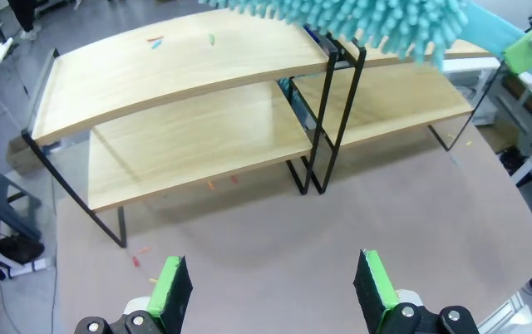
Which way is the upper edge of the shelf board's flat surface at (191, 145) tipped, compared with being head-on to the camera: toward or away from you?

away

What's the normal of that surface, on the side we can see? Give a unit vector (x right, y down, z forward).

[0.01, -0.56, -0.83]

